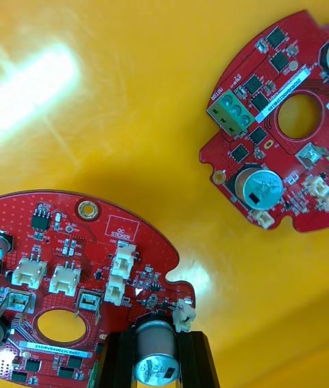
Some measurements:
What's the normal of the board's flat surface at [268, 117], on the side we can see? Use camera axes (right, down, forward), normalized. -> x=0.00, y=0.17, z=-0.99
